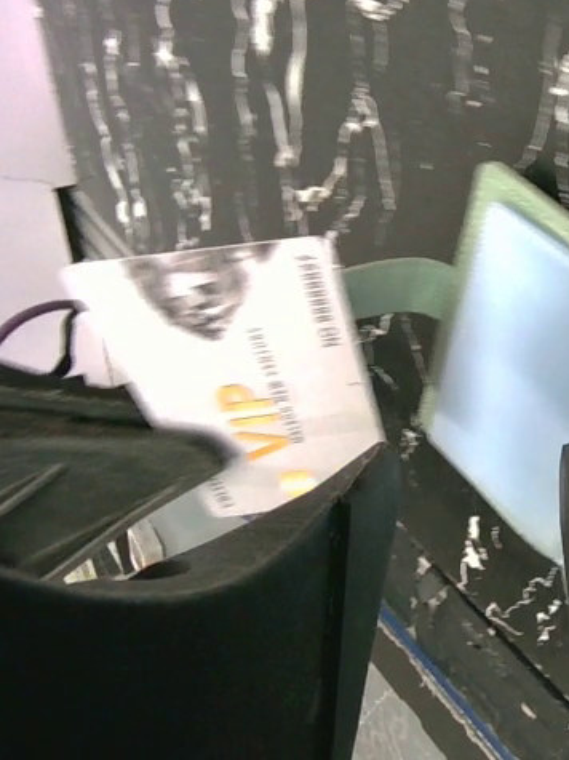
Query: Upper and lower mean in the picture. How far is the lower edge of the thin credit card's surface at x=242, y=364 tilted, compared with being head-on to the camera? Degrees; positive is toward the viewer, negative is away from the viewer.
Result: -38
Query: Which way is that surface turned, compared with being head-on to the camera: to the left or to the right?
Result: to the left
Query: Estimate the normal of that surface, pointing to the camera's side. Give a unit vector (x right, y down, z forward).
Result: (-0.14, 0.63, -0.77)
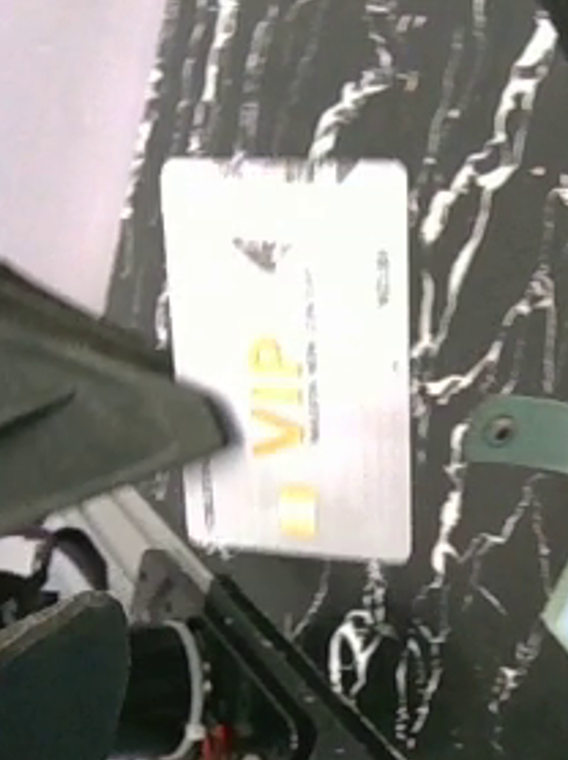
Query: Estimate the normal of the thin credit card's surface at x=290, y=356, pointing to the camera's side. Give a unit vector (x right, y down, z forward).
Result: (-0.40, 0.19, -0.90)
